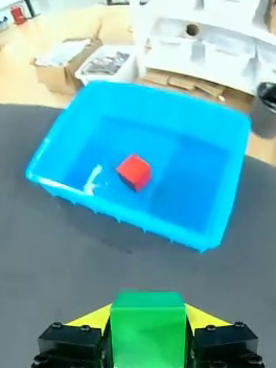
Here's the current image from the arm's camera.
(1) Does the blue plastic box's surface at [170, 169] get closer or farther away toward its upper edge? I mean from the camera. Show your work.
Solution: Normal (right, down, forward): (-0.14, -0.41, -0.90)
Result: Farther away
